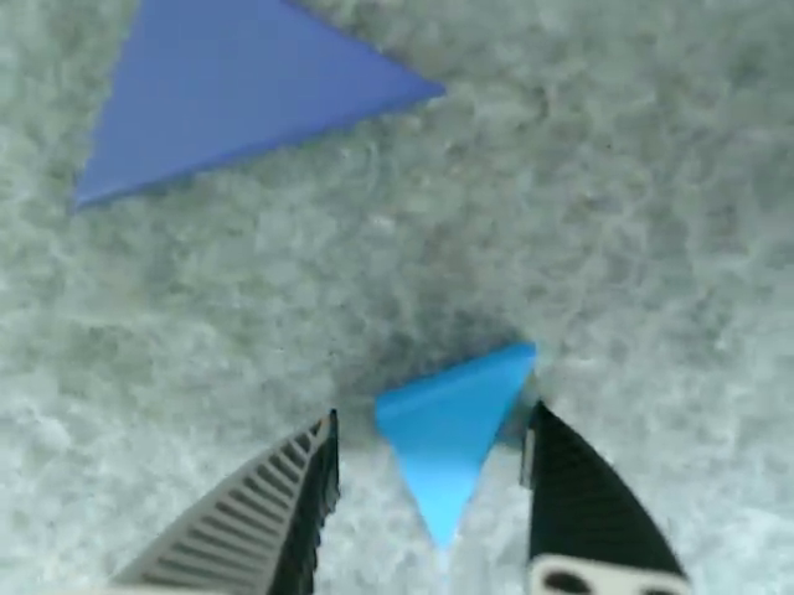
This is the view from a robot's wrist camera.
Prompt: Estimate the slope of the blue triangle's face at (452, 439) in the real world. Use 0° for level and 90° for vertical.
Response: 2°

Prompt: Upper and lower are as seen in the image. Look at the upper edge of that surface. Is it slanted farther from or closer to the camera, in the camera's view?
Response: closer

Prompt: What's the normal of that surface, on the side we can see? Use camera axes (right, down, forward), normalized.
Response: x=0.07, y=0.37, z=-0.93

